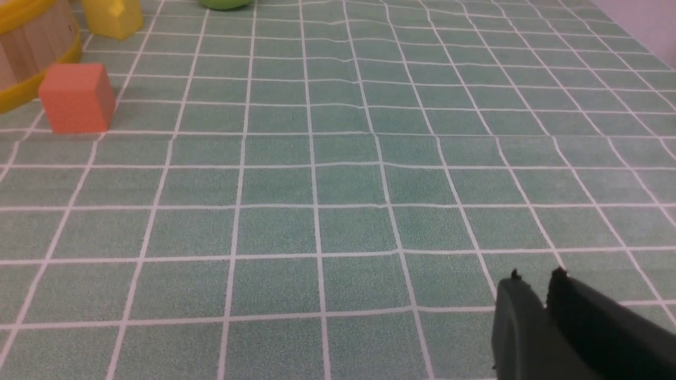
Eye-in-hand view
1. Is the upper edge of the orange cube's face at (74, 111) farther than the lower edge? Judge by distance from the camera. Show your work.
Normal (right, down, forward): (0.16, 0.68, -0.72)
Result: no
